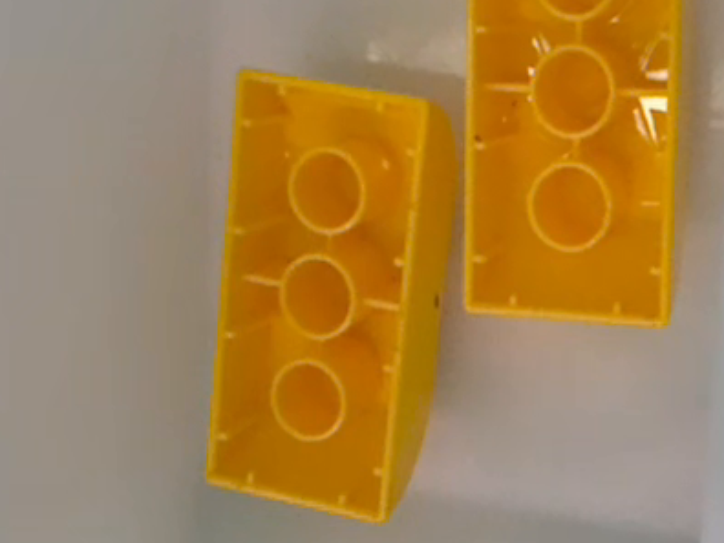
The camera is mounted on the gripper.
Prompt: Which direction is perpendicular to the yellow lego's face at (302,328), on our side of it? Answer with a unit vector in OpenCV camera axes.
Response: [-0.32, 0.16, -0.94]

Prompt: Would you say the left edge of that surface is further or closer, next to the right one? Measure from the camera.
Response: Further

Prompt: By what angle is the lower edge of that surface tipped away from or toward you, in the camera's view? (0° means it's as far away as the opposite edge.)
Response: Away from me by 12°

